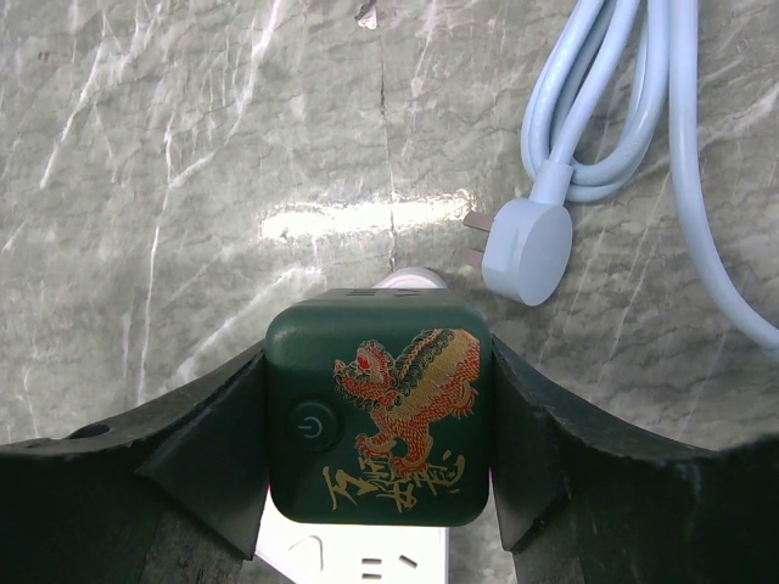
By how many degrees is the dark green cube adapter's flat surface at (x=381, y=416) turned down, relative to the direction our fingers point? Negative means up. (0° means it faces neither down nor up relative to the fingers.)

-45

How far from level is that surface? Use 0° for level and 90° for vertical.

12 degrees

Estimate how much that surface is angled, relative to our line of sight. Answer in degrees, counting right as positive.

-6

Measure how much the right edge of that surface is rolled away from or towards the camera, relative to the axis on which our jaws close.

3 degrees towards the camera

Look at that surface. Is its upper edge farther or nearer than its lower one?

nearer

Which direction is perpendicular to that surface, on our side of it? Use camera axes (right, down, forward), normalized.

[-0.09, 0.10, -0.99]

